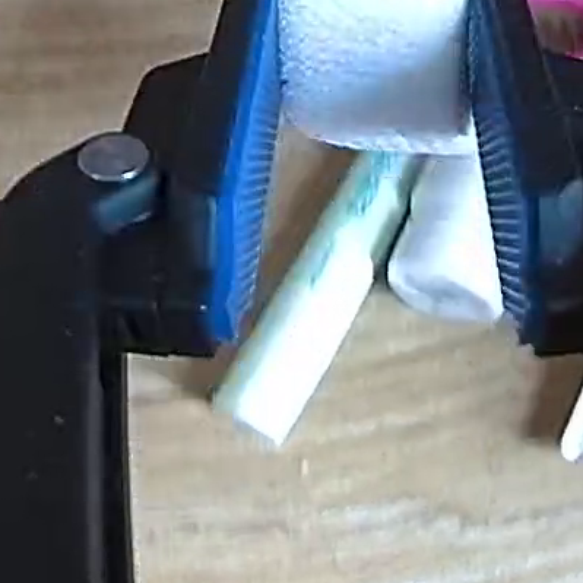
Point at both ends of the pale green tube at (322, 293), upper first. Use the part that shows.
(398, 149) and (243, 432)
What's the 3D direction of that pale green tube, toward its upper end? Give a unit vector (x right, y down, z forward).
(0.46, -0.85, 0.27)
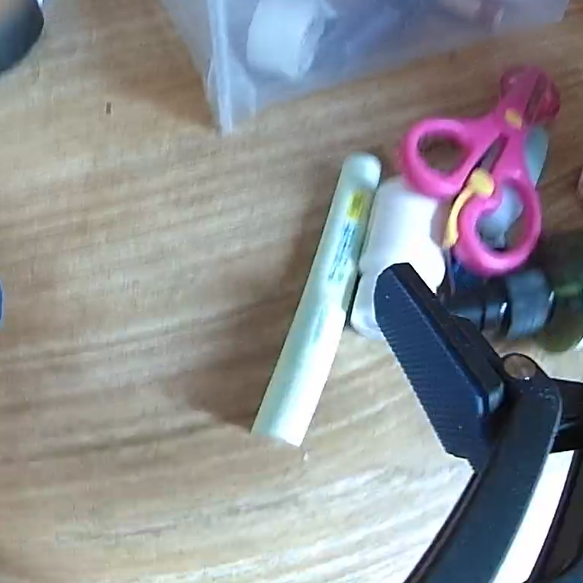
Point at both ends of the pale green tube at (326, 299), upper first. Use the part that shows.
(364, 153) and (275, 440)
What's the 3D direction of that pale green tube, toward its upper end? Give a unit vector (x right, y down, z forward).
(0.30, -0.88, 0.37)
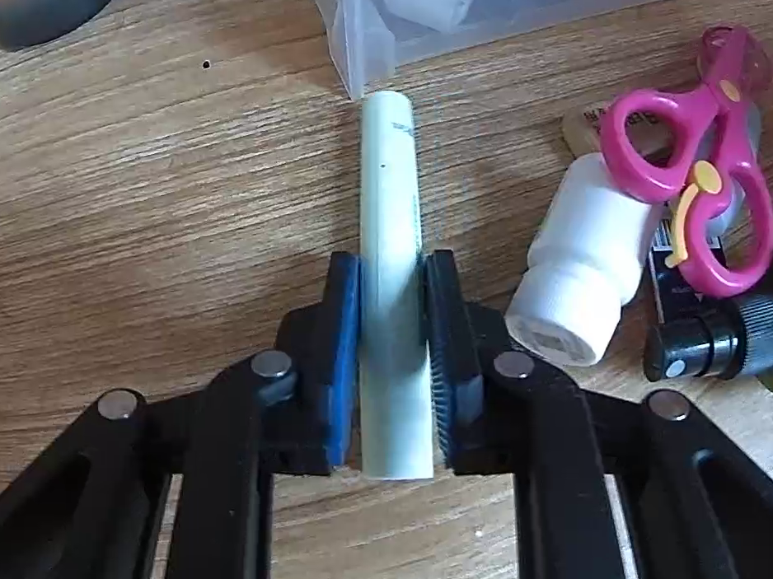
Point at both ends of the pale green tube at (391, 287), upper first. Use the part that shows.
(384, 90) and (399, 480)
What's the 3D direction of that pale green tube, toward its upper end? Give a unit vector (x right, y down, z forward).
(-0.03, -0.95, 0.32)
